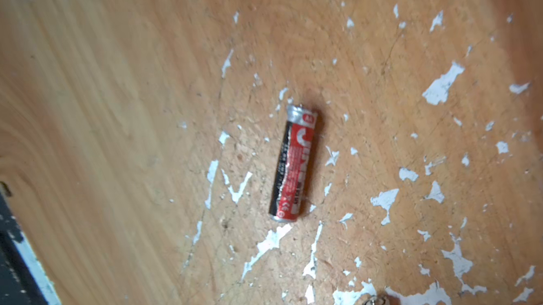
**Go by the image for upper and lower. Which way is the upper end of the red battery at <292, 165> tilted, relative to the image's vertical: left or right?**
Right.

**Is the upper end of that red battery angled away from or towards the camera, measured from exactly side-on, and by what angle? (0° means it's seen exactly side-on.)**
4 deg towards.

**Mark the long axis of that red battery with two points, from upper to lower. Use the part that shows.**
<304, 107> and <281, 221>

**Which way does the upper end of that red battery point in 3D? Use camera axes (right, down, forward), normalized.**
[0.23, -0.97, -0.04]

